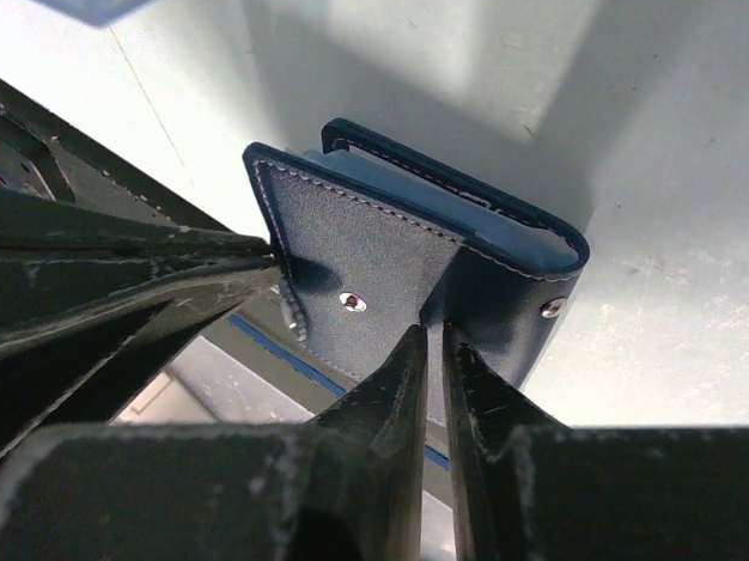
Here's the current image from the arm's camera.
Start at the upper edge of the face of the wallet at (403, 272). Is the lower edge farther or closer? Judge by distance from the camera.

Farther.

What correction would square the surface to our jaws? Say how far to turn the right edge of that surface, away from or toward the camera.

Turn it 25 degrees away from the camera.

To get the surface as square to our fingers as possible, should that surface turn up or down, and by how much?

Turn it 1 degree down.

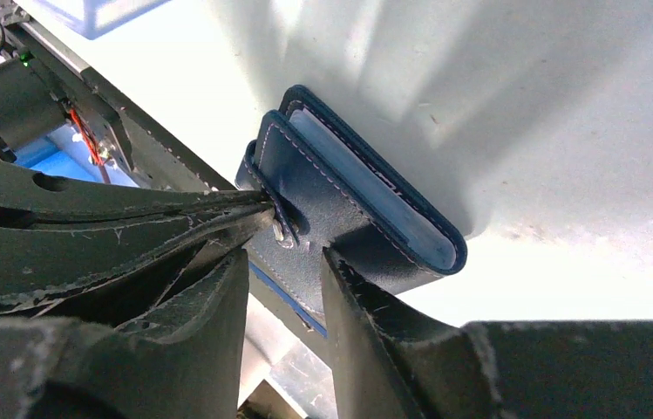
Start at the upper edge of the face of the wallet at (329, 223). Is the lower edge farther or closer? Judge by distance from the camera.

Farther.

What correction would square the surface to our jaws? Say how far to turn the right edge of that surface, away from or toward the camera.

Turn it 44 degrees away from the camera.

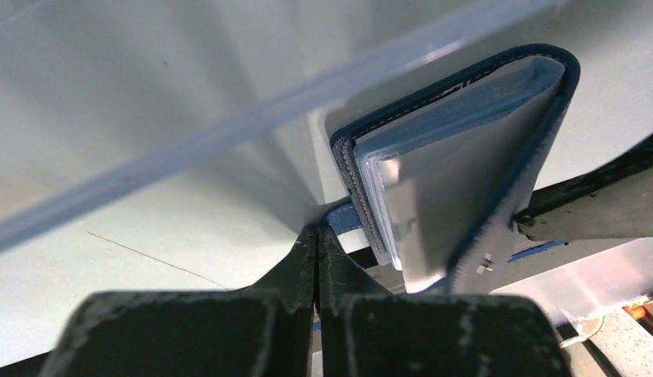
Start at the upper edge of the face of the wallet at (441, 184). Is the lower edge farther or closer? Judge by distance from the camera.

Farther.

